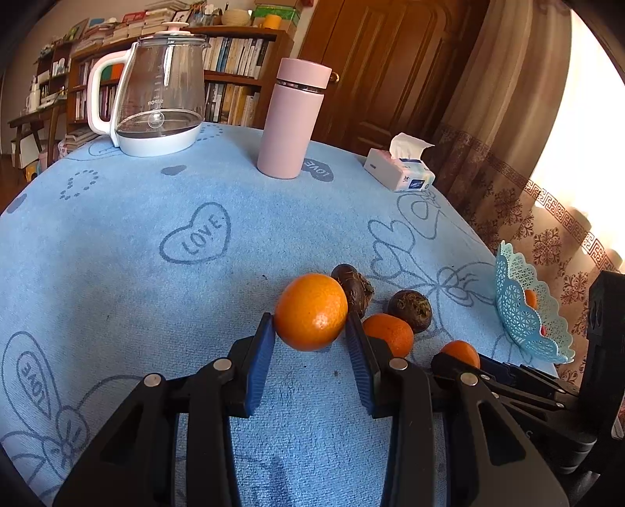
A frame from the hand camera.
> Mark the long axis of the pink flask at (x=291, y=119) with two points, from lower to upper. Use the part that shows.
(x=274, y=178) and (x=310, y=61)
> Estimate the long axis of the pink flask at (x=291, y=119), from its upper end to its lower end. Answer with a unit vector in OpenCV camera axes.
x=-0.30, y=0.70, z=0.65
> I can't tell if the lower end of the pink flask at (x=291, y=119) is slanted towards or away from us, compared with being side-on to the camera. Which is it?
away from us
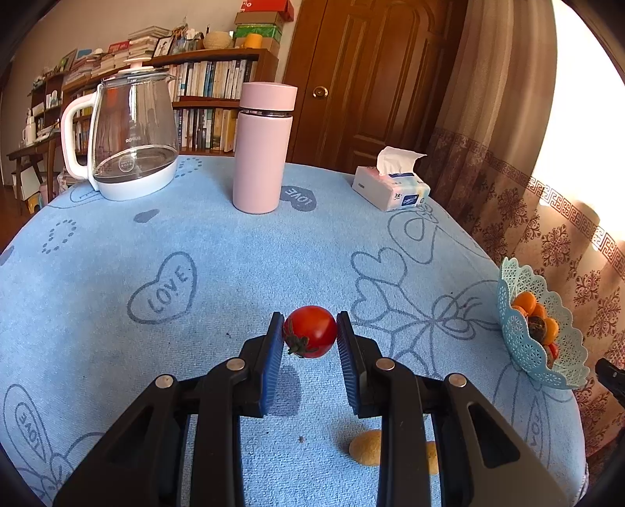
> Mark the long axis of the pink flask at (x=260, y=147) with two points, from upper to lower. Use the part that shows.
(x=269, y=81) and (x=255, y=214)
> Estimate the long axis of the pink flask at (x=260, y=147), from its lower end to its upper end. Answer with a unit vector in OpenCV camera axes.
x=0.18, y=-0.75, z=-0.63
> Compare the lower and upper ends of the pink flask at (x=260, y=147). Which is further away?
the lower end
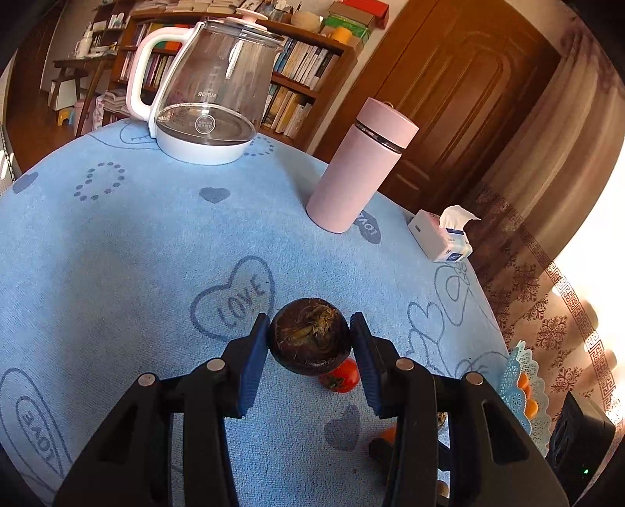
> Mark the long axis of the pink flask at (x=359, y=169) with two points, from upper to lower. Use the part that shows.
(x=398, y=111) and (x=320, y=227)
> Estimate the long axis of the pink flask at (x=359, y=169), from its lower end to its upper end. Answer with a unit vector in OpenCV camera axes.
x=0.44, y=-0.63, z=-0.64
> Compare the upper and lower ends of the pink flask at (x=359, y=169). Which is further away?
the lower end
